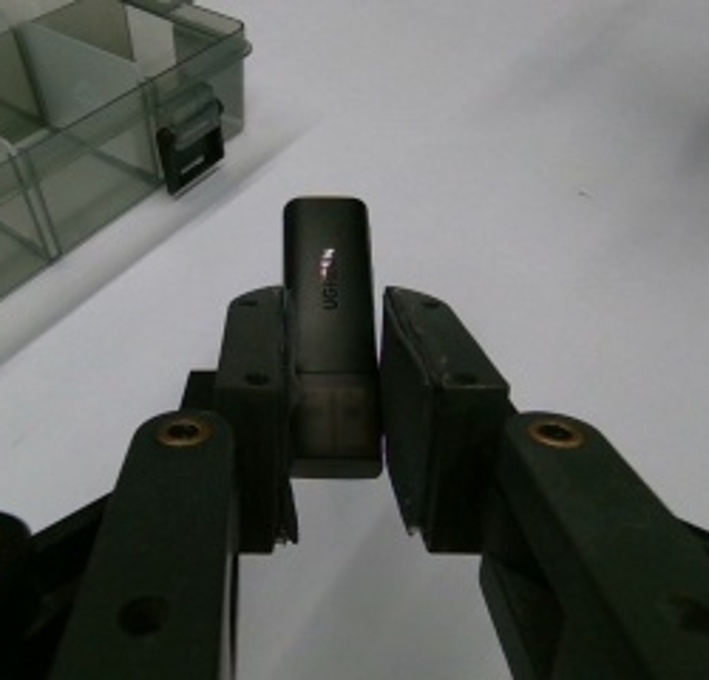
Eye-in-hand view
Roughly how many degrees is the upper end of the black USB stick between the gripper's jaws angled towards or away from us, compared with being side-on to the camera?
30 deg away

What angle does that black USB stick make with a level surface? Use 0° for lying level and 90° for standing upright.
10 deg

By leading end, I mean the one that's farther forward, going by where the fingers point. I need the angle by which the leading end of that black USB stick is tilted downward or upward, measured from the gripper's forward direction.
44 deg up

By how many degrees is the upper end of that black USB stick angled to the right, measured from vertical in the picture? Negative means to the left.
-4

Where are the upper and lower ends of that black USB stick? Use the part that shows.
(320, 197) and (342, 478)

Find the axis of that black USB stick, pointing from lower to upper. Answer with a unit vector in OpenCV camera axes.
x=-0.08, y=-0.88, z=0.47

